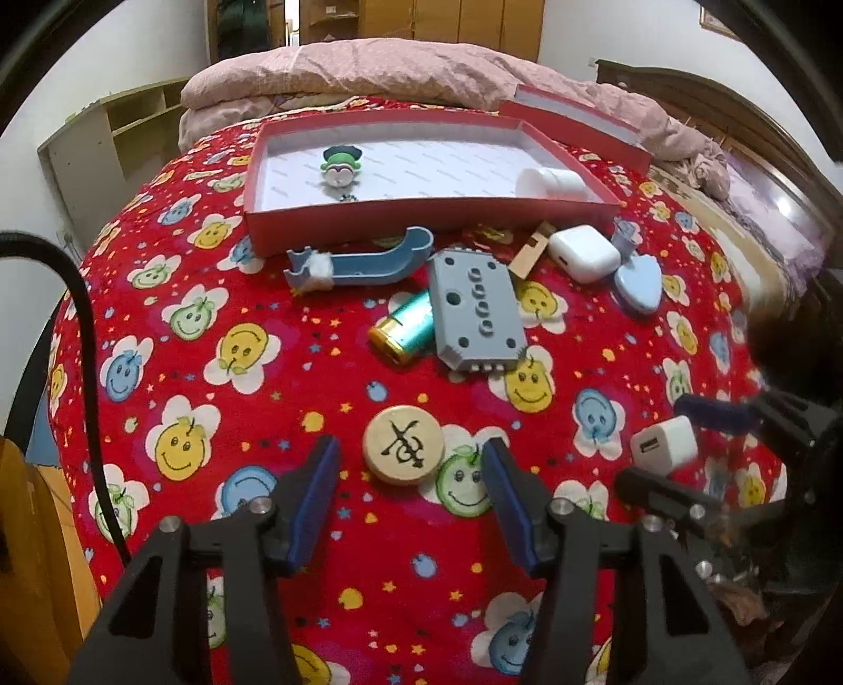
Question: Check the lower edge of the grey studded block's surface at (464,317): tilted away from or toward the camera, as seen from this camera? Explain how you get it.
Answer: Normal (right, down, forward): [0.21, -0.43, -0.88]
Result: Toward.

